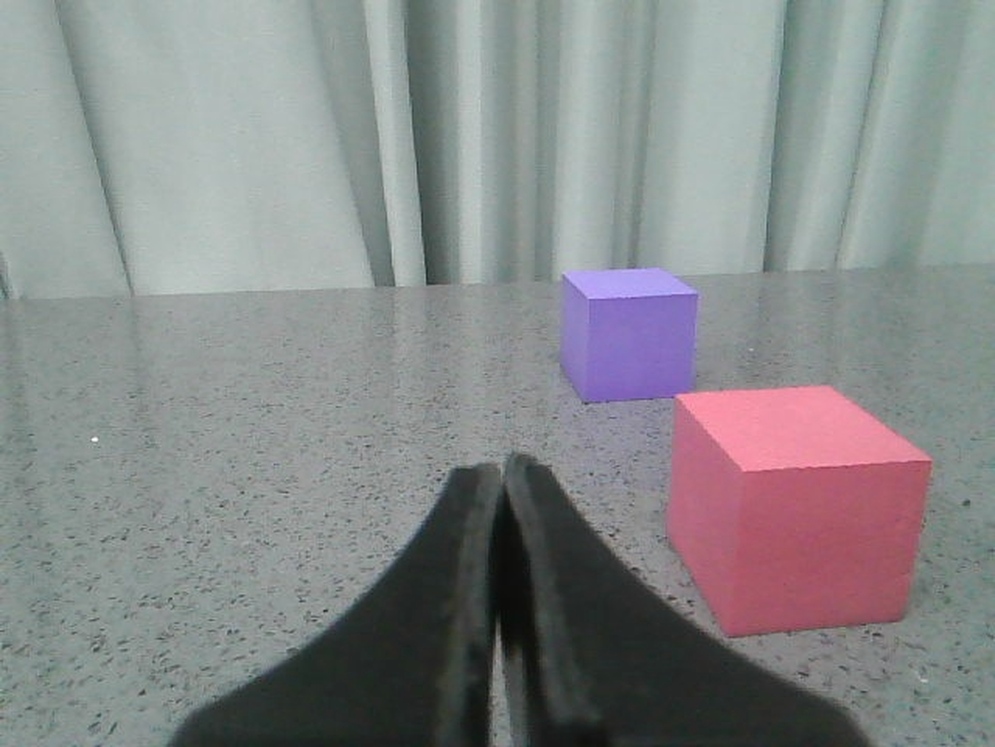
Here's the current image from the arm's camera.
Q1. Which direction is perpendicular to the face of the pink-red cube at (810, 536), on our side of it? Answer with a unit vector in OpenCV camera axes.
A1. x=0.09, y=0.36, z=-0.93

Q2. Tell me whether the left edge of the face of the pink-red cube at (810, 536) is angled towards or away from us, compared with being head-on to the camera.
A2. Towards us.

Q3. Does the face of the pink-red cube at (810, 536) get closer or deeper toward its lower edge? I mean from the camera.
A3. Deeper.

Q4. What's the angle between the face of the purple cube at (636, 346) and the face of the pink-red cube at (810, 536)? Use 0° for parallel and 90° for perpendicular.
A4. 3°.

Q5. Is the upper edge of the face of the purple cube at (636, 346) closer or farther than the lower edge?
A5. Closer.

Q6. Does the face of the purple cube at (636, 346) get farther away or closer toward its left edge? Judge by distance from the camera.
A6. Closer.

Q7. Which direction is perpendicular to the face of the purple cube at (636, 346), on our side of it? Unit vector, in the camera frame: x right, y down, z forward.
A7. x=0.14, y=0.37, z=-0.92

